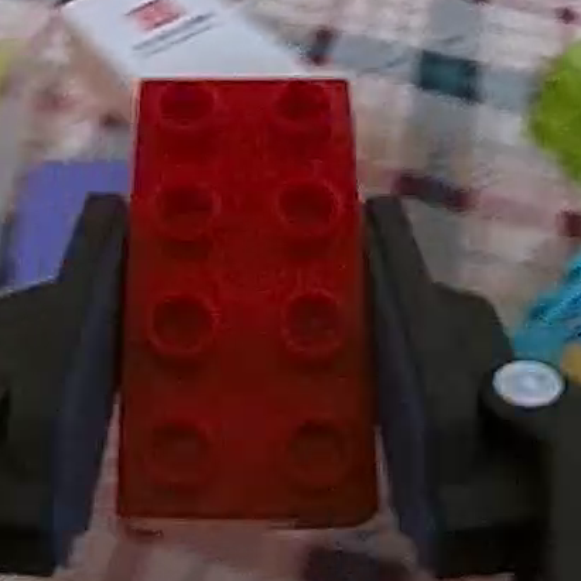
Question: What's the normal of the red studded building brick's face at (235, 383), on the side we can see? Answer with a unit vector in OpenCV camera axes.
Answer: [0.09, -0.30, -0.95]

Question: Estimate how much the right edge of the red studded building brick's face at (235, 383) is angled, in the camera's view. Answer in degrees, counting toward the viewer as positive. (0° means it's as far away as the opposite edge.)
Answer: -2

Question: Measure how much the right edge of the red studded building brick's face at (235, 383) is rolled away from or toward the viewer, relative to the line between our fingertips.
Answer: away by 1°

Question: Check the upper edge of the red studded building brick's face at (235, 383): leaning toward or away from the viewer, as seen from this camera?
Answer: away

